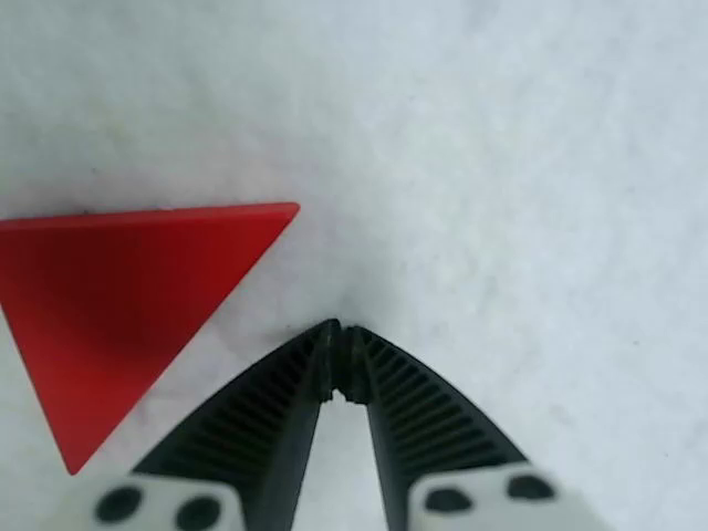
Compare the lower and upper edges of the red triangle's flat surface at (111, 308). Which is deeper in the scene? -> lower
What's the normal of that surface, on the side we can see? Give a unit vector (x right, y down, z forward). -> [-0.03, 0.42, -0.91]
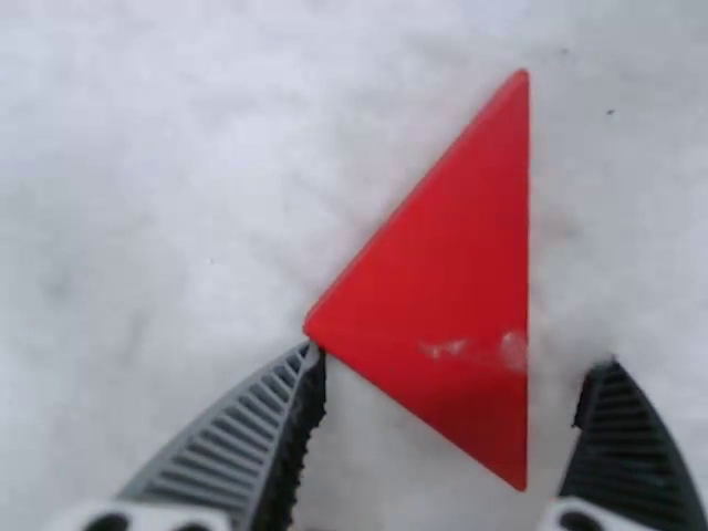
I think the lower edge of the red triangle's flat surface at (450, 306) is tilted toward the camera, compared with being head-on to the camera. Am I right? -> no
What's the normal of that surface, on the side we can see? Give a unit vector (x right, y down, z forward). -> [-0.06, 0.31, -0.95]
